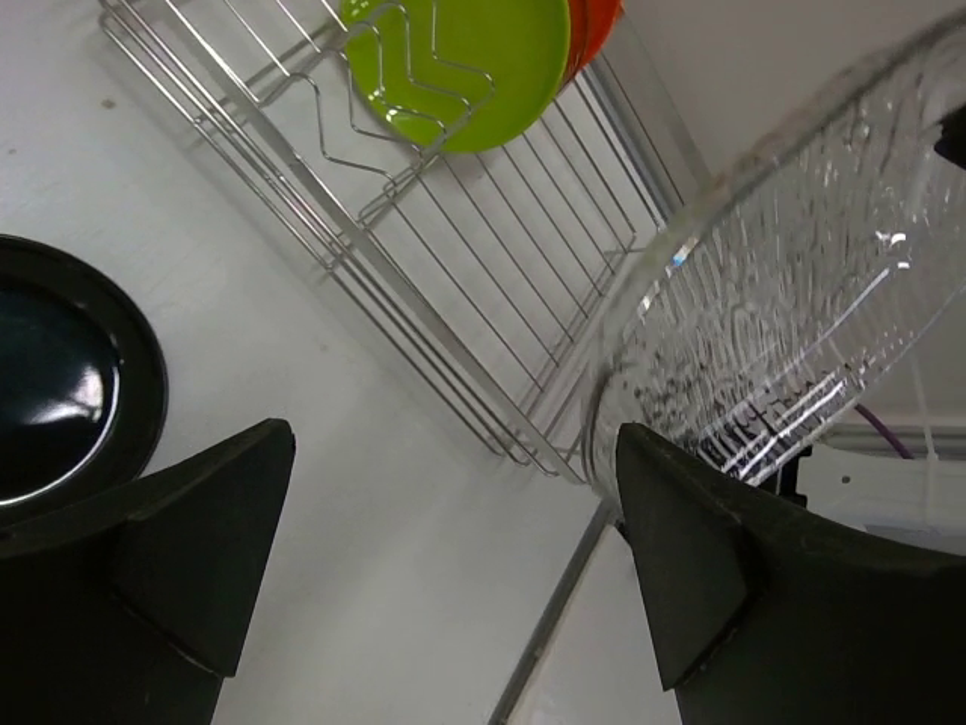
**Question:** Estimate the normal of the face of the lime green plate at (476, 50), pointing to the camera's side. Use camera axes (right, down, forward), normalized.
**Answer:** x=-0.18, y=0.63, z=-0.76

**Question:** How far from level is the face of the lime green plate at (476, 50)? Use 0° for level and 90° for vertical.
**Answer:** 65°

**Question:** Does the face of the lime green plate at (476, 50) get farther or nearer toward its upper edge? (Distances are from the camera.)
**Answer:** nearer

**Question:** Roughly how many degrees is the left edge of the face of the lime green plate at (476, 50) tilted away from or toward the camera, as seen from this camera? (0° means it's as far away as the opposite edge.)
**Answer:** away from the camera by 11°

